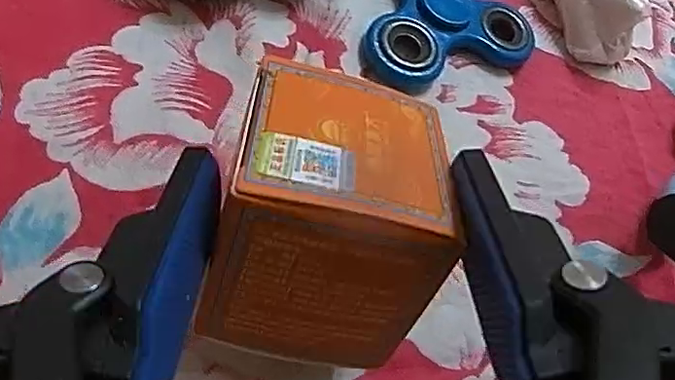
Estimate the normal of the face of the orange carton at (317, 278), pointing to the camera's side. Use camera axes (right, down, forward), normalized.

(0.01, 0.66, -0.75)

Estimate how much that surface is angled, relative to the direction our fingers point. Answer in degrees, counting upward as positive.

-9

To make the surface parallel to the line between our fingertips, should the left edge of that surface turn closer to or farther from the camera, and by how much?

0 degrees

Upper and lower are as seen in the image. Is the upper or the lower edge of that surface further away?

Lower

